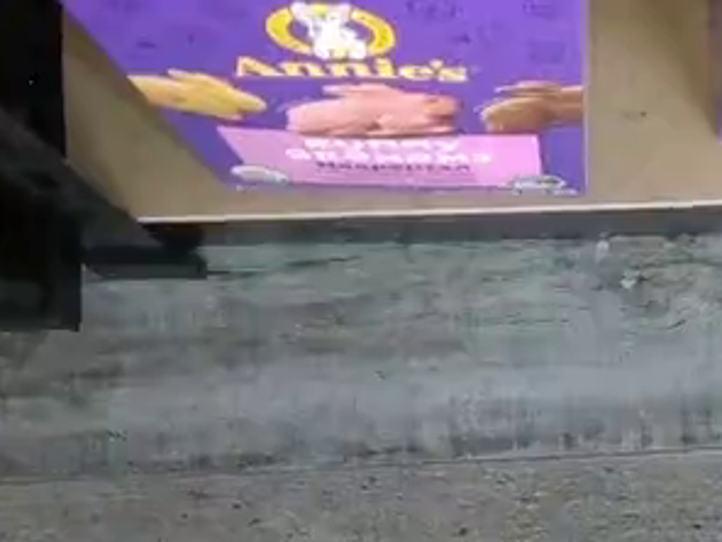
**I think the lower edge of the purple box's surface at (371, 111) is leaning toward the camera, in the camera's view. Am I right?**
nope

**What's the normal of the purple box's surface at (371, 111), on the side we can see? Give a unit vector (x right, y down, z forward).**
(-0.03, 0.98, -0.21)

